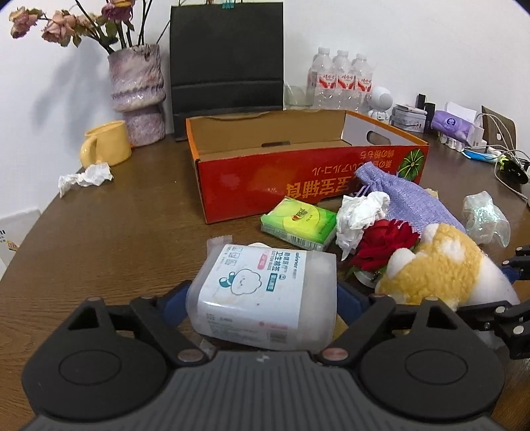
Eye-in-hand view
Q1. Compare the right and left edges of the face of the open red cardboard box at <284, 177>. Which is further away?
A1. Right.

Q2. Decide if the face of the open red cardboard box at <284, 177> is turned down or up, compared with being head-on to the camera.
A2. Down.

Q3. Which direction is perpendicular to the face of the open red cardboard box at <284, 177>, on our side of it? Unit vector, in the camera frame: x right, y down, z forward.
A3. (0.32, 0.57, -0.75)

